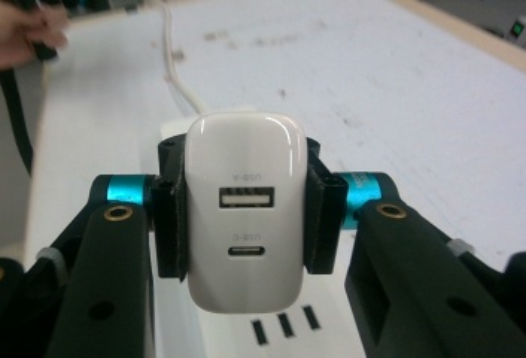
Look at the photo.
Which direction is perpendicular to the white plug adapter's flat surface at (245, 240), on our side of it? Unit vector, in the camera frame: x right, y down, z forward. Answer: (0.11, 0.12, -0.99)
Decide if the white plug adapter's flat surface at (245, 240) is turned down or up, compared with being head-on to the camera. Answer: down
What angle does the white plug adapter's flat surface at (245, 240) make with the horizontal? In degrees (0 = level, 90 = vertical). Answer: 49°
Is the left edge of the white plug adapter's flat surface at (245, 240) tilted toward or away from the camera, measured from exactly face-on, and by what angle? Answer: toward the camera by 3°
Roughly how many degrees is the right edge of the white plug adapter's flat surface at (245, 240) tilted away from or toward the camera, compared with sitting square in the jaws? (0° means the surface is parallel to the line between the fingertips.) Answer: toward the camera by 3°
